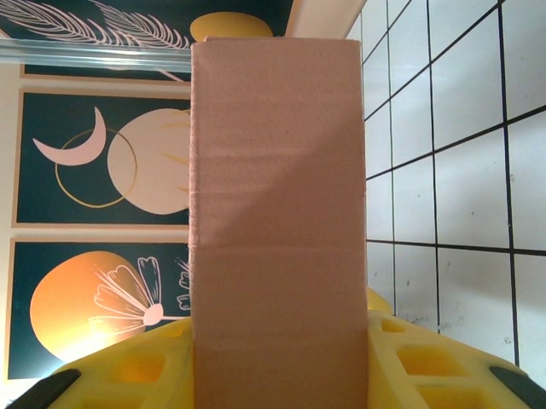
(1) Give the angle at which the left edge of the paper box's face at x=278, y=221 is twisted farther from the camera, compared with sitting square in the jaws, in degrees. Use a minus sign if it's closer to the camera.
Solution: 0
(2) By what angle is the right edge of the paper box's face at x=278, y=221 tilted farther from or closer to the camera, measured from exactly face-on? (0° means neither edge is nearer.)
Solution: 0°
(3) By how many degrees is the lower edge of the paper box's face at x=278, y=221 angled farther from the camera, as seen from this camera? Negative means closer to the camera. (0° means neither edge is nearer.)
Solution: 0
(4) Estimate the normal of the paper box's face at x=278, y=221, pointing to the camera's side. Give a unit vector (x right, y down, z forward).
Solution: (-0.01, -0.05, -1.00)
